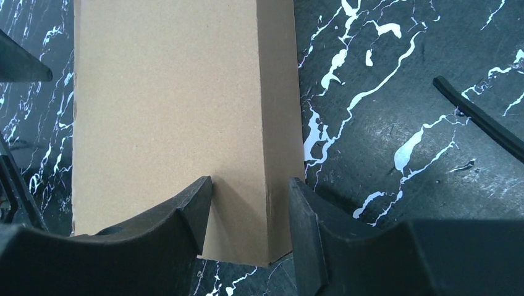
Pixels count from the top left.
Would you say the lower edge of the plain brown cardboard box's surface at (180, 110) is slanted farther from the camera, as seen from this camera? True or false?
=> false
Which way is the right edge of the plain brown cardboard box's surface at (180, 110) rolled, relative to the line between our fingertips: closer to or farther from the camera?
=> closer
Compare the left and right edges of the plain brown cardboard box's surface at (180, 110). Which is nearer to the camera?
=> right
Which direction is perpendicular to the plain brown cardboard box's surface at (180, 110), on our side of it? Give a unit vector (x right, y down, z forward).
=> (-0.49, -0.08, -0.87)
